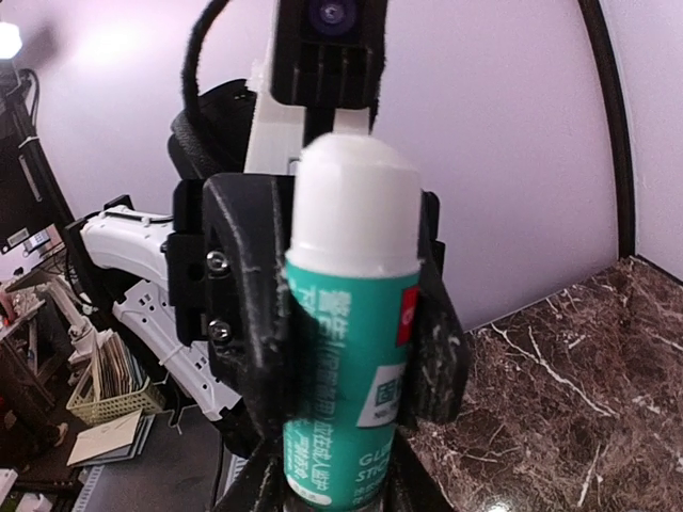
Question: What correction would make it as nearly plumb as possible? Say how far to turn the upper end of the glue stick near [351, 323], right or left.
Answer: Turn it 25 deg left

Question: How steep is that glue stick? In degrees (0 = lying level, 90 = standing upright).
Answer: 64 deg

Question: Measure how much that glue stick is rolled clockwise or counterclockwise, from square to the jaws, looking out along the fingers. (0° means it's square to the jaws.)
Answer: 3 deg clockwise

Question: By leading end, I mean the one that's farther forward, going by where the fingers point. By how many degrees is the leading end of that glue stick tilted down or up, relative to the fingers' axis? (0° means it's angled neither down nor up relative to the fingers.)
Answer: 75 deg up

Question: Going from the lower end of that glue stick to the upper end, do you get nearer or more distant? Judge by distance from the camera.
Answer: Nearer

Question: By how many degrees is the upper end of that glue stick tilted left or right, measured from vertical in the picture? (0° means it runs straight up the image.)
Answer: 3 deg right

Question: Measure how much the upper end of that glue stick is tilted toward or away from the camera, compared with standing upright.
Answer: 9 deg away from the camera

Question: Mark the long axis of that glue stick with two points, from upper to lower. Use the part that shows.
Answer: [359, 135] and [339, 511]

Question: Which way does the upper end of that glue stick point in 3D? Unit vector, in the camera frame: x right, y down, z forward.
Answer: [0.04, -0.98, -0.17]

